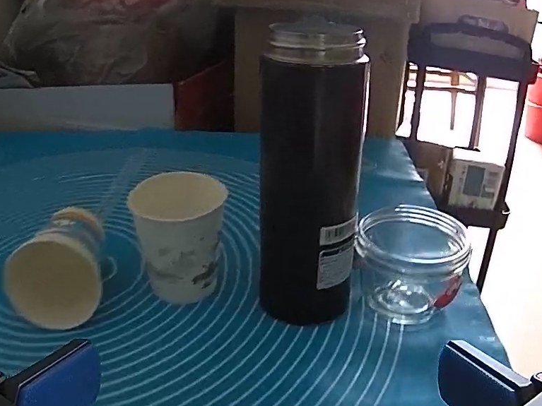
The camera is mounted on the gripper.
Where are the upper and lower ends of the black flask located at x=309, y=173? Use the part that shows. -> x=323, y=21 and x=294, y=324
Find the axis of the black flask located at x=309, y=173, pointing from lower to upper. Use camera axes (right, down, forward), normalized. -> (0.06, -0.91, -0.40)
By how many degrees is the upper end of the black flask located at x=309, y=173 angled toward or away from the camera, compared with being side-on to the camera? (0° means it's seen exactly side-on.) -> Toward the camera by 22°
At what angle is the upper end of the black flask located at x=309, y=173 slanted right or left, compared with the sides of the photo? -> Right by 6°
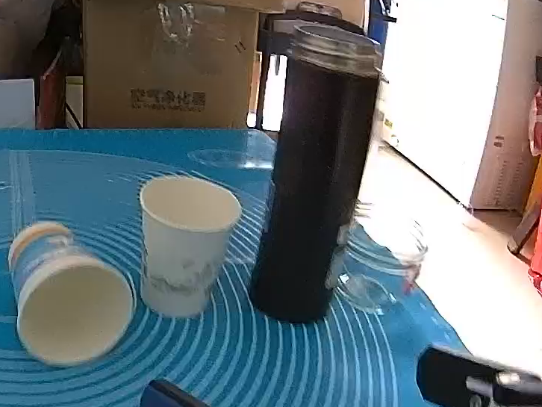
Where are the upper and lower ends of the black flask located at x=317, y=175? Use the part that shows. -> x=335, y=24 and x=282, y=323
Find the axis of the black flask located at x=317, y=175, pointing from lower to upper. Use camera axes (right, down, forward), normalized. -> (0.18, -0.91, -0.37)
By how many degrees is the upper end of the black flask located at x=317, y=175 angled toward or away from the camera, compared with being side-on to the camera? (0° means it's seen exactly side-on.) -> Toward the camera by 20°
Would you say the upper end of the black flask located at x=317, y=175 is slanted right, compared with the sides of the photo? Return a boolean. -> True
